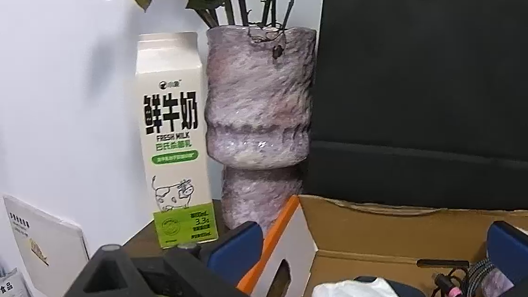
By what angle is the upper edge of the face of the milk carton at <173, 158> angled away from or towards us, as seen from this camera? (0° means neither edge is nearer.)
towards us by 17 degrees
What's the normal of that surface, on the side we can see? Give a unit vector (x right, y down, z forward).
(0.29, 0.26, -0.92)
